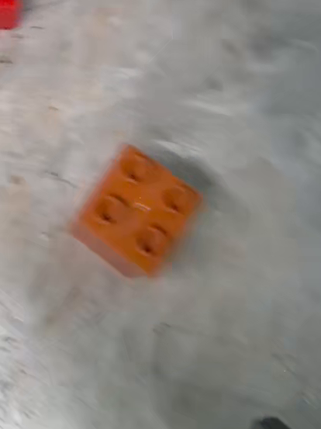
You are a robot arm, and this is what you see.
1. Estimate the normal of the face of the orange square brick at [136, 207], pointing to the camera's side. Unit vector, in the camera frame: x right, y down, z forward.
[0.25, -0.13, -0.96]
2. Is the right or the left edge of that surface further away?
Right.
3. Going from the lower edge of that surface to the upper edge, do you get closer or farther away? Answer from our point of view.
Farther away.
